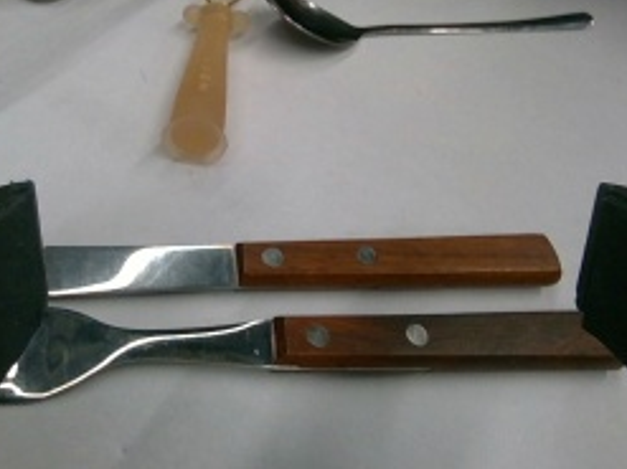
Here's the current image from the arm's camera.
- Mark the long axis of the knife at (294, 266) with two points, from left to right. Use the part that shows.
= (43, 271) and (557, 260)
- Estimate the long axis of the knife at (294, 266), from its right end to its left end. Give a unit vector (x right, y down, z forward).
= [-0.98, 0.02, -0.19]
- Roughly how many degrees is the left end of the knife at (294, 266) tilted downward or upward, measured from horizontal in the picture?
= Down by 1 degree.
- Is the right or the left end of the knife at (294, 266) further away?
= Right.
